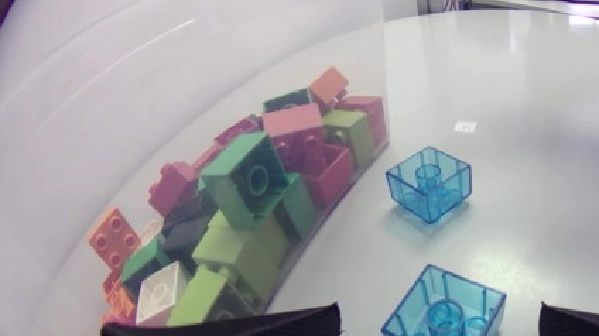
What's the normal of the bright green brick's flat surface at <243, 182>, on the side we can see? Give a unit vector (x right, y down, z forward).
(0.77, 0.13, -0.62)

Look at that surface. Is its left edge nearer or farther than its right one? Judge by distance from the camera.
Nearer

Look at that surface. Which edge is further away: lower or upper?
Lower

